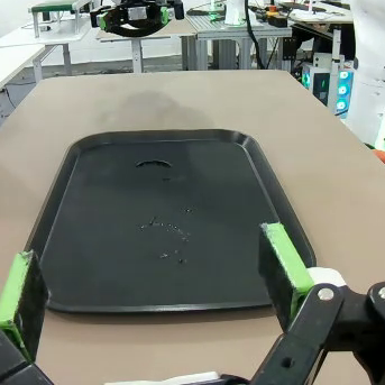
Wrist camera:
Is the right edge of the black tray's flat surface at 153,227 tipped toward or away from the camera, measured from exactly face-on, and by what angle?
4 degrees toward
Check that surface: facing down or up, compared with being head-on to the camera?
up
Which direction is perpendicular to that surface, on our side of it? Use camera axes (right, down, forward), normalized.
[0.00, -0.84, -0.55]
